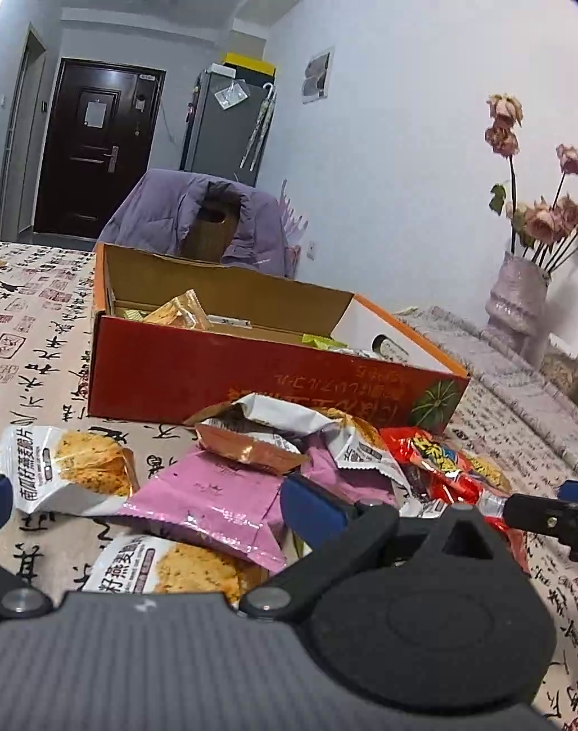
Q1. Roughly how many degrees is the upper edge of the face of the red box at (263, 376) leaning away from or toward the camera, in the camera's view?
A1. 34° toward.

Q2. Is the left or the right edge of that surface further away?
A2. Right.

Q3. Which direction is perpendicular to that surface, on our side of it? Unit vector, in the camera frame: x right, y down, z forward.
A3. x=0.36, y=0.52, z=-0.78

